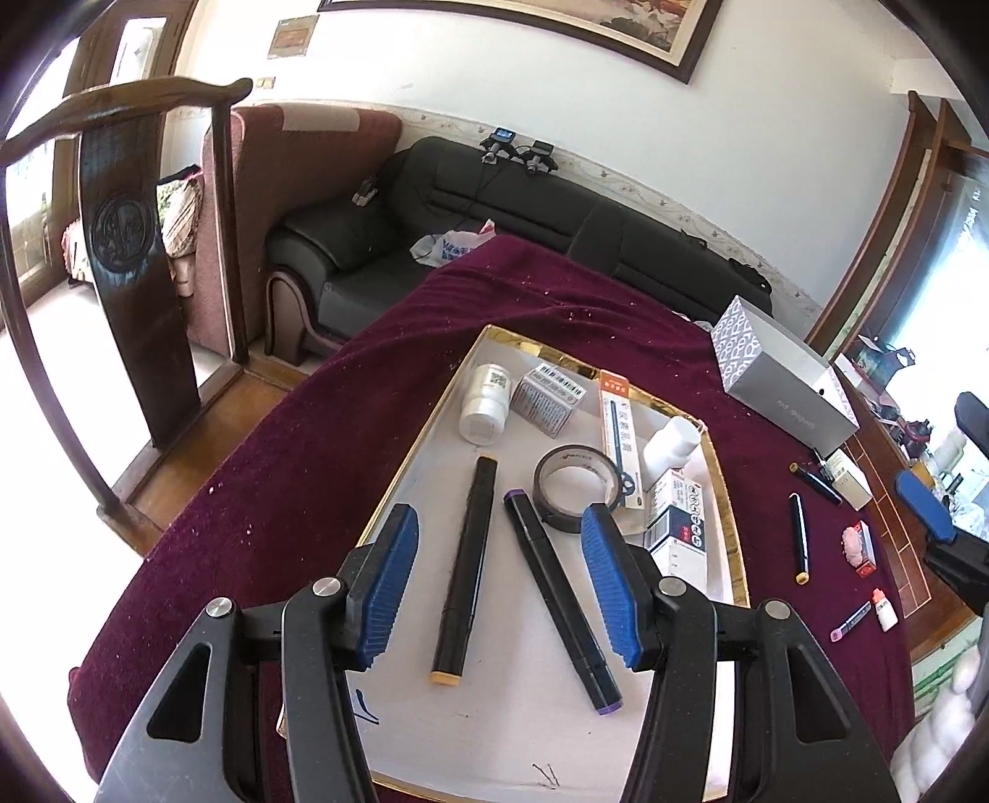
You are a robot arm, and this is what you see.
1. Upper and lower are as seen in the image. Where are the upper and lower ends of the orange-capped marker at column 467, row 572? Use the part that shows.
column 489, row 458 and column 444, row 685
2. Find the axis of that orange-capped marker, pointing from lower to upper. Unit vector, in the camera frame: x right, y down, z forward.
[0.13, -0.61, 0.78]
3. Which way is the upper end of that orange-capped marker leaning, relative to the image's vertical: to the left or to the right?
to the right
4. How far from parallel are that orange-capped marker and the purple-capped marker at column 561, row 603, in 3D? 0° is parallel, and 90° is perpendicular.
29 deg
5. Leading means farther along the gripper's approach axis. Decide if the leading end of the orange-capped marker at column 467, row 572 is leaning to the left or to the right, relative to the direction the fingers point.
to the right
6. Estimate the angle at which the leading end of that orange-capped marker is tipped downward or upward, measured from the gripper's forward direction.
25 deg upward
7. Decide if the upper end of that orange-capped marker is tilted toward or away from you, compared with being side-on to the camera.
away from me
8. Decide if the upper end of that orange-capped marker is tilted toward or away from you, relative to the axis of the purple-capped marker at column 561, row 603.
away from me
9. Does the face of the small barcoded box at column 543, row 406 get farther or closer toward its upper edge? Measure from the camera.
closer
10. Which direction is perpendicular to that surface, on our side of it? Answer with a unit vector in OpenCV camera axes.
[-0.43, 0.40, -0.81]
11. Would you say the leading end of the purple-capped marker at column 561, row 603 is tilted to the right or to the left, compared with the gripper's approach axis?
to the left
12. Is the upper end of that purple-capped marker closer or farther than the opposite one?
farther
